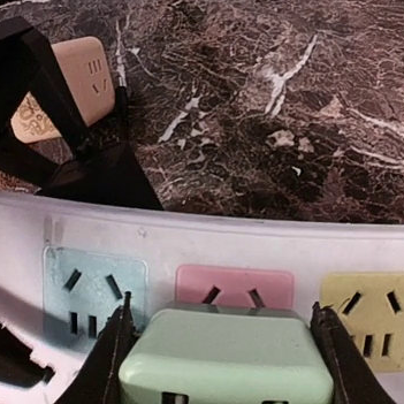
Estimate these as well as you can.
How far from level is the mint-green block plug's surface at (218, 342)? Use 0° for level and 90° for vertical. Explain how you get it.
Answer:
Normal (right, down, forward): (0.06, -0.99, -0.14)
Up: (-0.32, -0.31, -0.90)
Result: 66°
